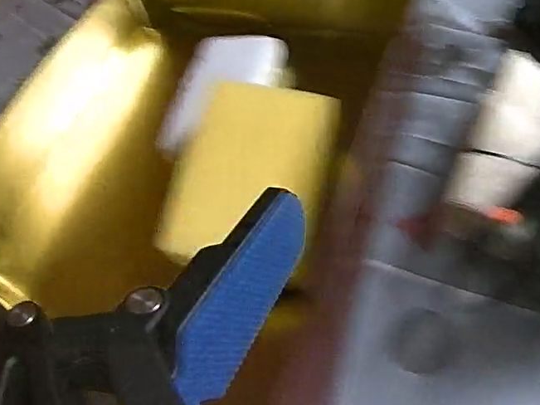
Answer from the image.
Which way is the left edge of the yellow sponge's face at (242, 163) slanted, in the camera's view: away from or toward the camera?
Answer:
away
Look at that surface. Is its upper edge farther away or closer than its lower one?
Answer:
farther away
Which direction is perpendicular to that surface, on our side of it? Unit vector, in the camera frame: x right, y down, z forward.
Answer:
x=-0.20, y=-0.44, z=-0.88
